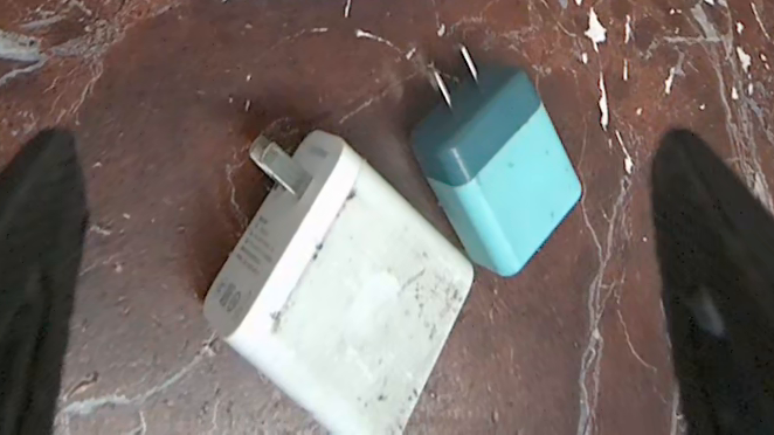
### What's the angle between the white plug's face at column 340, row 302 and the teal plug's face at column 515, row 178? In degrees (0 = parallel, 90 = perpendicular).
3 degrees

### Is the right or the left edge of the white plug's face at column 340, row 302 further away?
right

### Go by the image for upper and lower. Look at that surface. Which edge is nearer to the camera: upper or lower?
upper

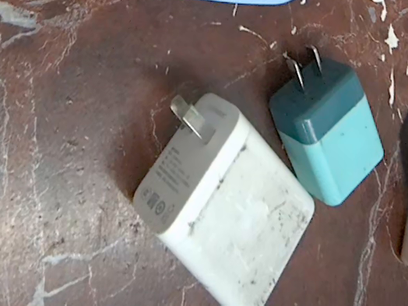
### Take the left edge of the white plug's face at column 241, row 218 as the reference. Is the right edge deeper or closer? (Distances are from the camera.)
deeper

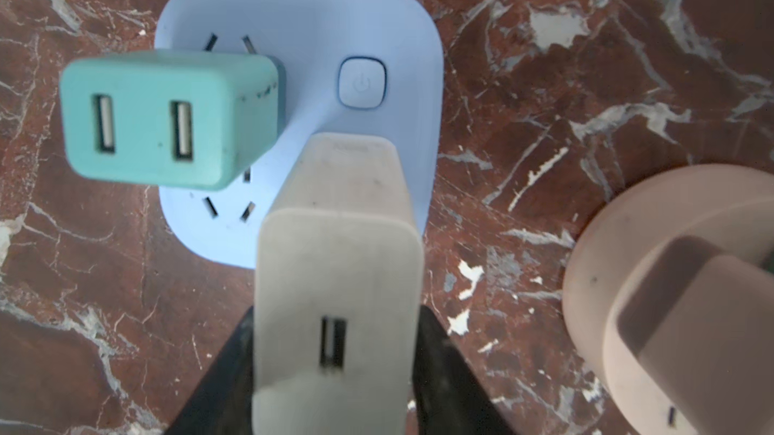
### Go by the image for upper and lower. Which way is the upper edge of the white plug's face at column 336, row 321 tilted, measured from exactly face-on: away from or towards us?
towards

